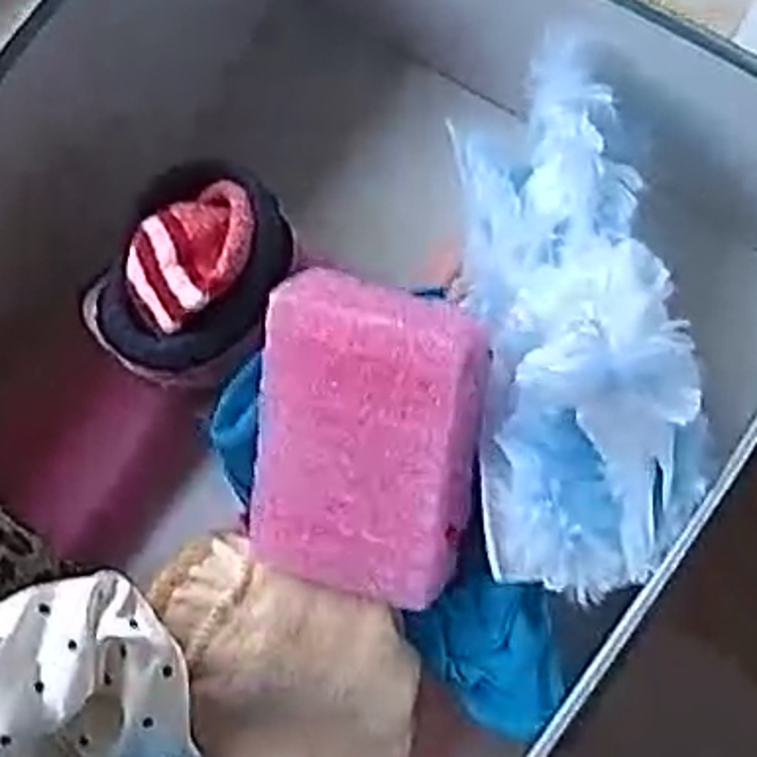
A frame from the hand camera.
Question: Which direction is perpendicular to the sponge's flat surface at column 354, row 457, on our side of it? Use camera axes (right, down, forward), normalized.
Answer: x=-0.40, y=0.29, z=-0.87

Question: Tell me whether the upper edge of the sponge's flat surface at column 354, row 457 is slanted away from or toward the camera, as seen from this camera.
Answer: toward

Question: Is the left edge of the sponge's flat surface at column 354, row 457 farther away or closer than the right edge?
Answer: farther away

